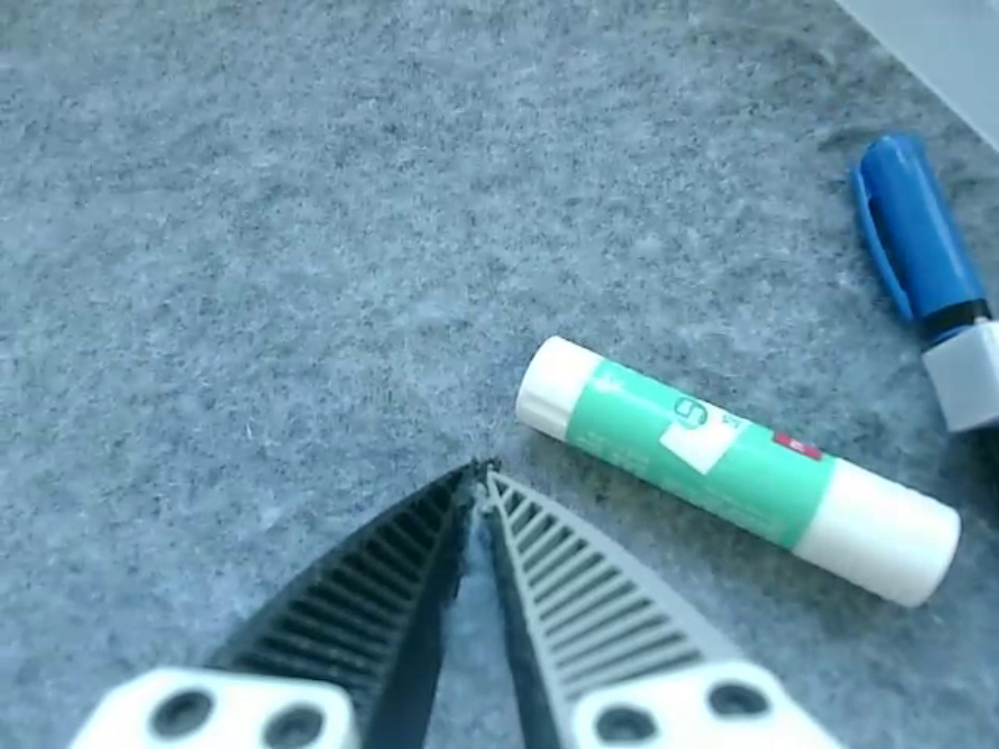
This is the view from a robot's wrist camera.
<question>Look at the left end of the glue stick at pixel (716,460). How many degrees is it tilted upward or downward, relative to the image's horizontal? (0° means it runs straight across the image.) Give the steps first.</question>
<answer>Ends: left (529,366); right (944,574)
Result: up by 27 deg</answer>
